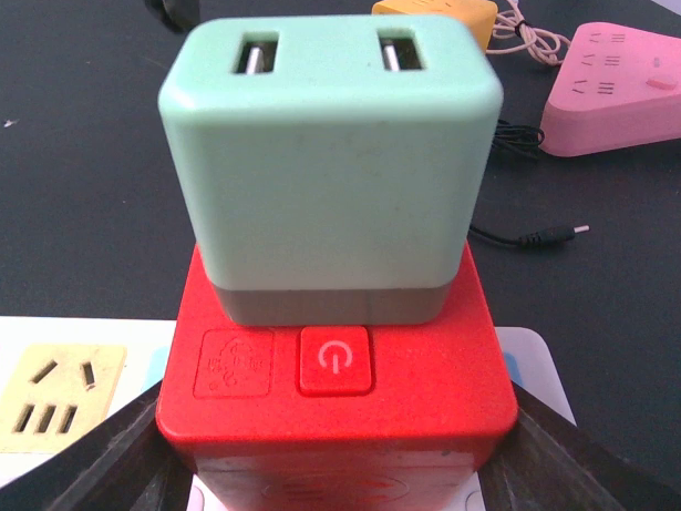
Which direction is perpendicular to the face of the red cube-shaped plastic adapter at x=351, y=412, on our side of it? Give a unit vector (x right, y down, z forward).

x=0.01, y=-0.65, z=-0.76

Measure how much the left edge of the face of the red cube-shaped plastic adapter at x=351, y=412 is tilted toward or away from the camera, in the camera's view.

Toward by 2 degrees.

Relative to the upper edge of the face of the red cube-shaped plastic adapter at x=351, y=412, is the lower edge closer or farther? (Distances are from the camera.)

Closer.

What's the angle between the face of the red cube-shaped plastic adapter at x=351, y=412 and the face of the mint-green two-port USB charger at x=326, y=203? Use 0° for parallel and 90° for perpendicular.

88 degrees.

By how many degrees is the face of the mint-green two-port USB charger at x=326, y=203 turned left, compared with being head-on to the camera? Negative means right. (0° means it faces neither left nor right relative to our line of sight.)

-1

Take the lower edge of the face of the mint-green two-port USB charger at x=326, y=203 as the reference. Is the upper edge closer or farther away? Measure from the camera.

Closer.

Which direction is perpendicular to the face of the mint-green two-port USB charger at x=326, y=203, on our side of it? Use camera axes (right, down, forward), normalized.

x=0.04, y=0.73, z=-0.68

